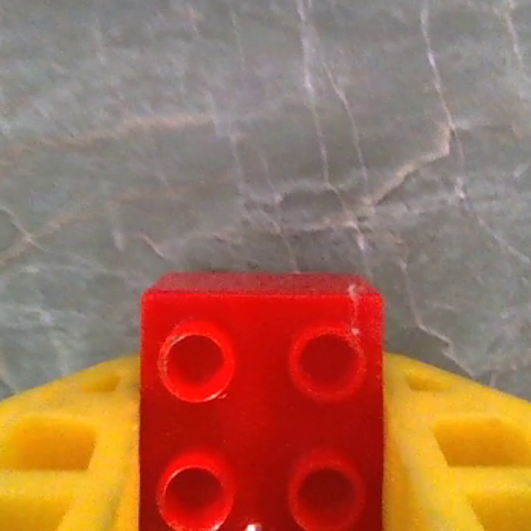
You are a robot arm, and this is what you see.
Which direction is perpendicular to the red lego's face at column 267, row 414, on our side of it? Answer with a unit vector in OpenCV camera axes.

[-0.04, 0.12, -0.99]

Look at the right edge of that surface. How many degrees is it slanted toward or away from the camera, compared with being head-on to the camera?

Toward the camera by 2 degrees

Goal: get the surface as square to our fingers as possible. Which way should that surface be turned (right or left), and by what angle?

Turn it right by 2 degrees

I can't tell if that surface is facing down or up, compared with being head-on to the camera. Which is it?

Down

